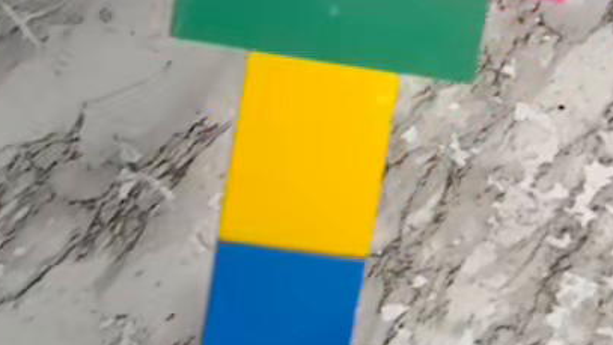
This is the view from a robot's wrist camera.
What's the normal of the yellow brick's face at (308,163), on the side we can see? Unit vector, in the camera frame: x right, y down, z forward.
x=-0.03, y=0.54, z=-0.84
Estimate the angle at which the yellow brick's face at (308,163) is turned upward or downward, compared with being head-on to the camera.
Down by 32°.
